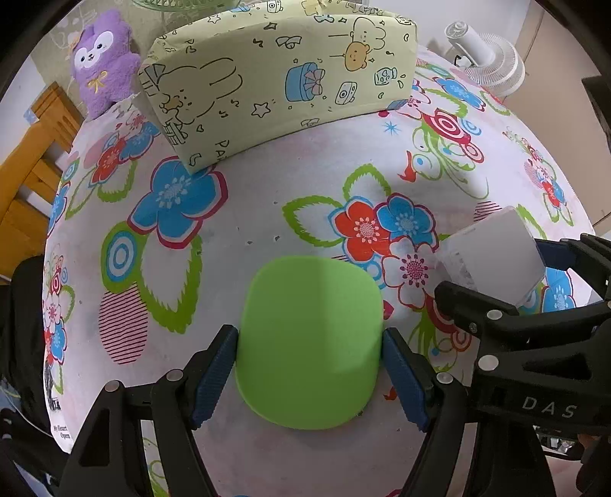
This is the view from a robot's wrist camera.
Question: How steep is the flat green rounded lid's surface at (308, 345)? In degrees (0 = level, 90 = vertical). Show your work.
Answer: Normal (right, down, forward): (0.00, -0.42, -0.91)
Up: (-0.03, -0.38, -0.93)
Result: 3°

